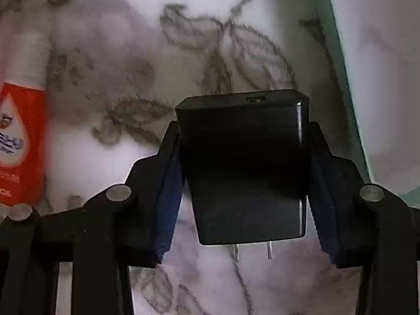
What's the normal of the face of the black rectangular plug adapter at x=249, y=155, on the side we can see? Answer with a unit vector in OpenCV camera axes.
x=-0.07, y=0.18, z=-0.98
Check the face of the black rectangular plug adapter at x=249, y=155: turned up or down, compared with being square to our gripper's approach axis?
up
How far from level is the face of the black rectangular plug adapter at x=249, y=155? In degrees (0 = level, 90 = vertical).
4 degrees
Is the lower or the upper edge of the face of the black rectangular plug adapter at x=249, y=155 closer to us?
the upper edge
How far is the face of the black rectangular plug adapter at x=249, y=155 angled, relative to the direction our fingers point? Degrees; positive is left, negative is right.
-1
